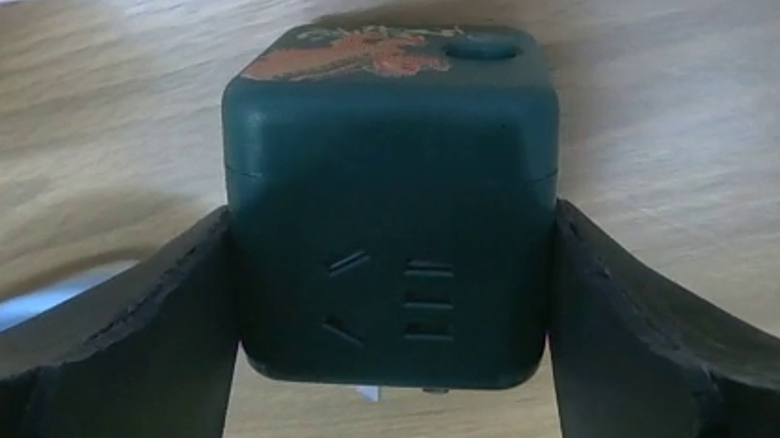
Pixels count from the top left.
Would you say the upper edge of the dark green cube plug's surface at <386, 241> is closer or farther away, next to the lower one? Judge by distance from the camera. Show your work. Normal (right, down, forward): [-0.11, 0.41, -0.90]
Result: Closer
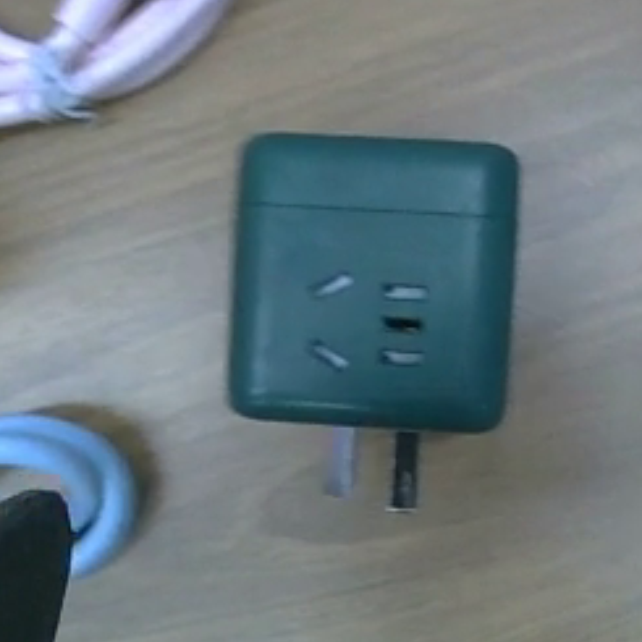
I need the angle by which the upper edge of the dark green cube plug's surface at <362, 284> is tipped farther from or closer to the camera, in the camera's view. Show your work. Normal (right, down, forward): [-0.11, -0.02, -0.99]
Result: 3° farther from the camera
